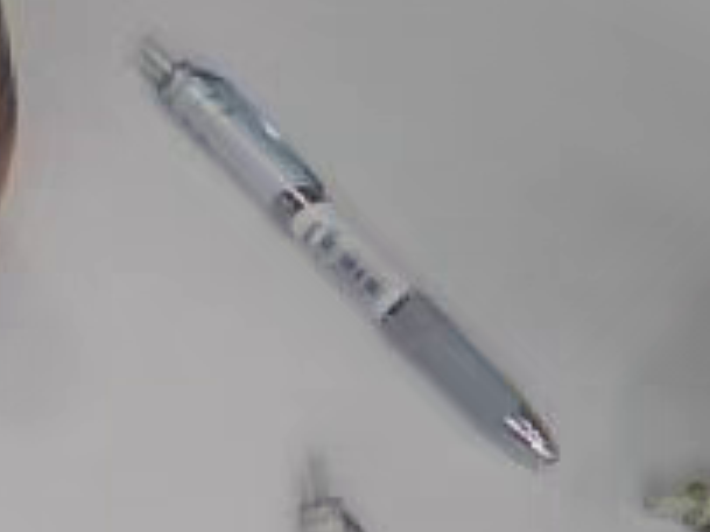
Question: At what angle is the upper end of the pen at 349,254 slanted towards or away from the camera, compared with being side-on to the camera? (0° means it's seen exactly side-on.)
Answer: Away by 7 deg

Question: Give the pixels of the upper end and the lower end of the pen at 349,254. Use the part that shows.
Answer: 148,39 and 550,467

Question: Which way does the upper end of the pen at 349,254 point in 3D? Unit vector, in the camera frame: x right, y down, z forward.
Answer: (-0.68, -0.72, 0.12)

